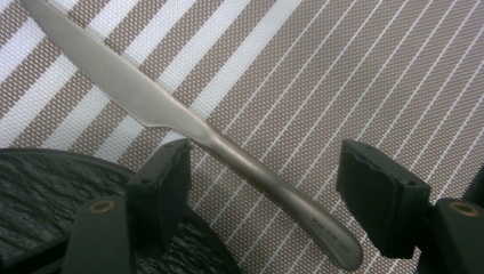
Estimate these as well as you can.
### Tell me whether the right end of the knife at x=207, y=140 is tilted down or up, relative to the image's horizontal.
Down.

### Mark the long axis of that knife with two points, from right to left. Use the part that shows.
x=366, y=254 and x=17, y=4

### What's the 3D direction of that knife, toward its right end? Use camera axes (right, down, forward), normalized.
(0.81, 0.59, 0.05)

